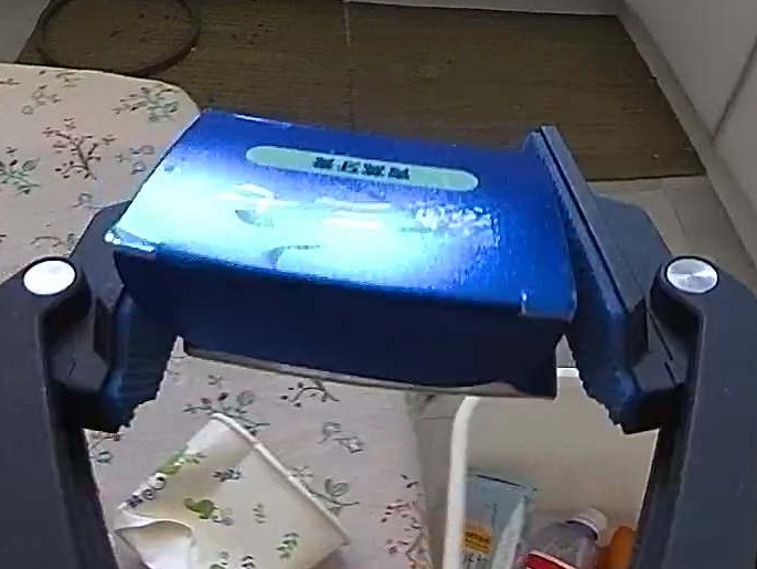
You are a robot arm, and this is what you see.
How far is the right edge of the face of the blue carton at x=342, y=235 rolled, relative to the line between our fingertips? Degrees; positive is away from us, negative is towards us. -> 6
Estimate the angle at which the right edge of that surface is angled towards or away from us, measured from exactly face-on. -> 6 degrees away
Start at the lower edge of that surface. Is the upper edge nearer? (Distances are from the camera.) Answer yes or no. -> No
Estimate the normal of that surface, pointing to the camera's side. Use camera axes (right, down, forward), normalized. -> (0.11, -0.64, -0.76)
